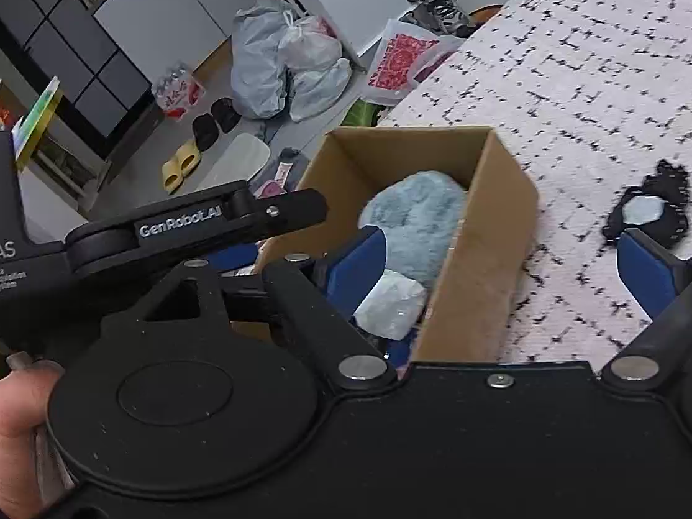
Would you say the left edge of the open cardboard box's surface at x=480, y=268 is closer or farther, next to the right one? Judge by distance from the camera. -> Closer
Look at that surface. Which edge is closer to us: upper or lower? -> Upper
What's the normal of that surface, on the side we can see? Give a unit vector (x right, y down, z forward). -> [0.66, 0.13, -0.74]
